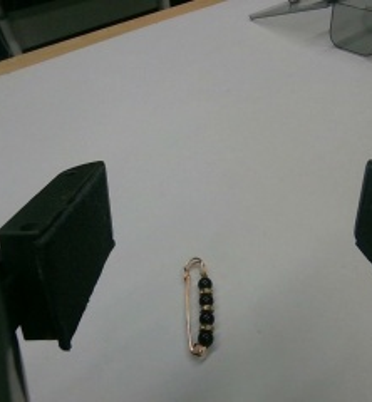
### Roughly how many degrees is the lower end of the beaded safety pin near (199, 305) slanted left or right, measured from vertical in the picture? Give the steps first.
Ends: lower (202, 355); upper (195, 258)
Result: 4 deg right

